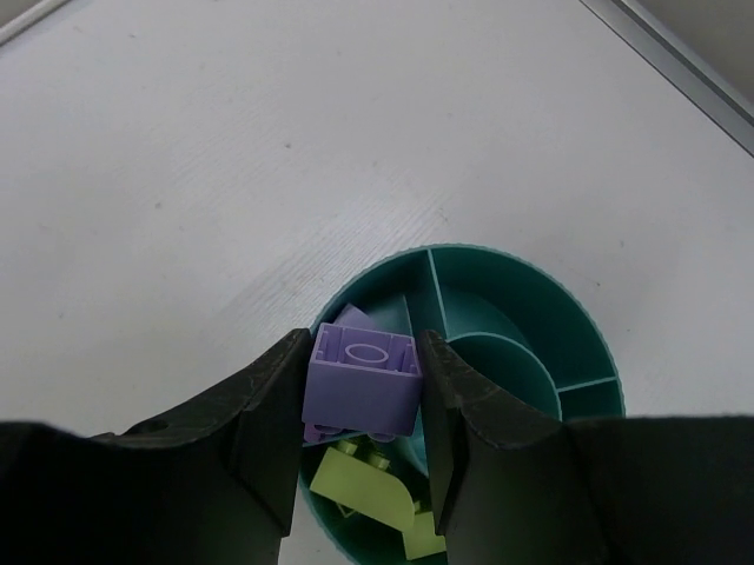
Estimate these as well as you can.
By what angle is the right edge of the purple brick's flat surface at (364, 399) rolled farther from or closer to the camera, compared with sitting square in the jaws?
Closer by 4 degrees

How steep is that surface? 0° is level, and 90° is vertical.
28 degrees

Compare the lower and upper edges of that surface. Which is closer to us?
Upper

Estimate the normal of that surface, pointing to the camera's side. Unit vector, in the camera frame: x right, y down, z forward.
[-0.07, 0.21, -0.97]

